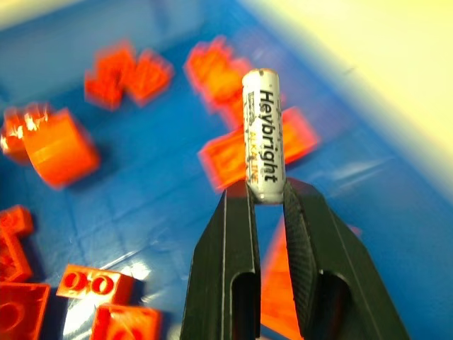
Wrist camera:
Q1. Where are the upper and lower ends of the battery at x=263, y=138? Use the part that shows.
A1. x=260, y=69 and x=266, y=204

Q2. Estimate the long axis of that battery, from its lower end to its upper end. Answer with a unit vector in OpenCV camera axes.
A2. x=-0.01, y=-0.98, z=0.21

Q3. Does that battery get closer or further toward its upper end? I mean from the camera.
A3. further

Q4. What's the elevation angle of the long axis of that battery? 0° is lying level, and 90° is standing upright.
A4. 16 deg

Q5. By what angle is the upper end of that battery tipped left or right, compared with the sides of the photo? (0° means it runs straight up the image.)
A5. left by 2 deg

